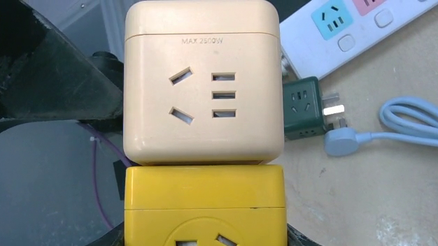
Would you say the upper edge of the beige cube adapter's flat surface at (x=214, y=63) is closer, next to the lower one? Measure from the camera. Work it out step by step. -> Normal (right, down, forward): x=0.02, y=-0.26, z=-0.96
Result: no
